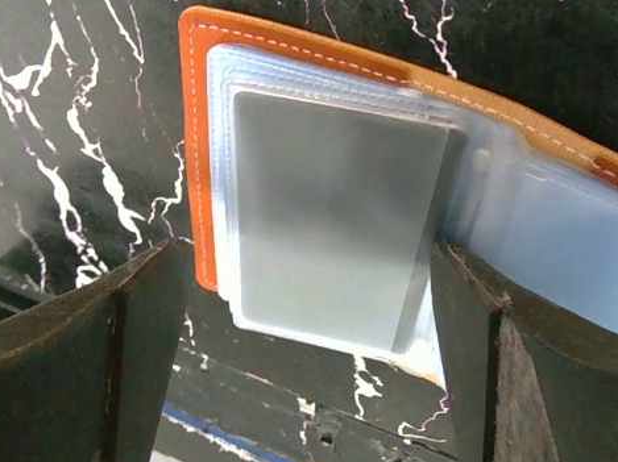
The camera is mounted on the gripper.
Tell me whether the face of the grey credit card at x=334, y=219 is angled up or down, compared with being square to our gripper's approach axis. Up.
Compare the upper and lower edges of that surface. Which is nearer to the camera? Upper.
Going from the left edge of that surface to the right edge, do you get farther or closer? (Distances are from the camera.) Closer.
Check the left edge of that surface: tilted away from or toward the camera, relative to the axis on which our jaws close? Away.
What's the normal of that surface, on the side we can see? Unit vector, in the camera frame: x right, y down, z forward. x=-0.32, y=0.59, z=-0.74
